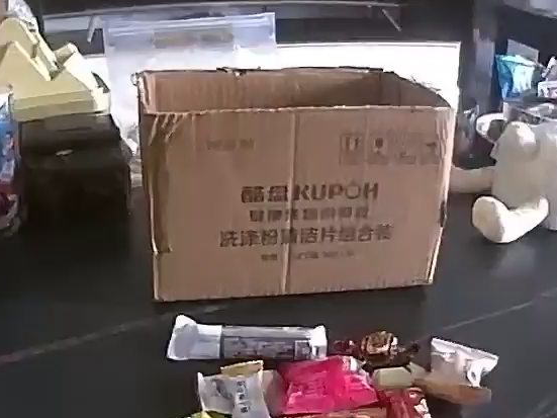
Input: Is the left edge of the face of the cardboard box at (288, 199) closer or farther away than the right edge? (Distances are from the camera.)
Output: closer
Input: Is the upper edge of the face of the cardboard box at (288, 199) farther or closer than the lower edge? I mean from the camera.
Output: closer
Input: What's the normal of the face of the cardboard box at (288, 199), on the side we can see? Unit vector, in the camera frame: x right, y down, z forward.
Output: x=0.19, y=0.43, z=-0.88
